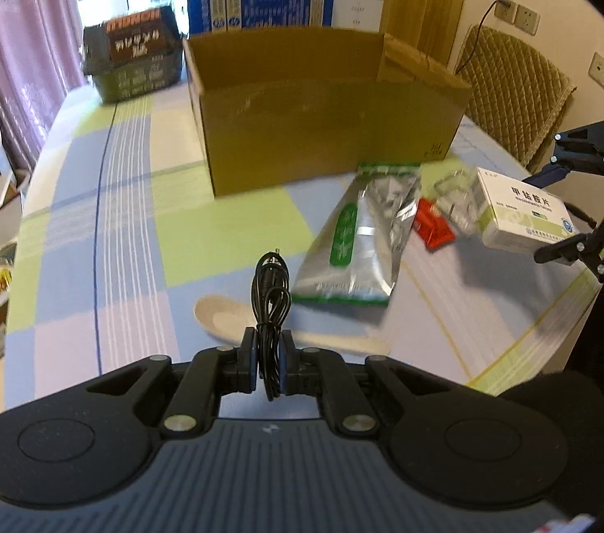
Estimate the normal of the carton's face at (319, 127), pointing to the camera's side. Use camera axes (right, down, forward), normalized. [0.35, 0.81, -0.46]
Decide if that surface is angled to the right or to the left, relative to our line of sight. right
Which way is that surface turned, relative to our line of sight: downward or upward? down
